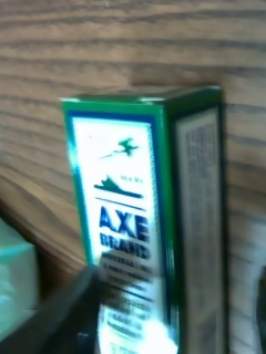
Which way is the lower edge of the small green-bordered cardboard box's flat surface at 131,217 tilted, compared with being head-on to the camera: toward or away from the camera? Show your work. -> Normal (right, down, forward): x=-0.55, y=0.30, z=-0.78
Result: away
